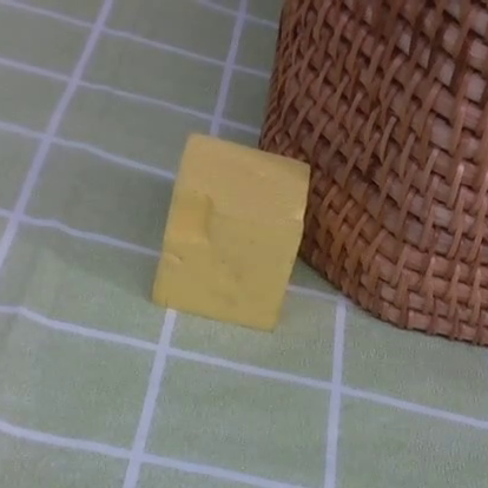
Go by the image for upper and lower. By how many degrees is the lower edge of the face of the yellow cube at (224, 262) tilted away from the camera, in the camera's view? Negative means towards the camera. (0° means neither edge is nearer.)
36
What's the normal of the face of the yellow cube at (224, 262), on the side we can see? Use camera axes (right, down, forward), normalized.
(-0.10, 0.56, -0.82)
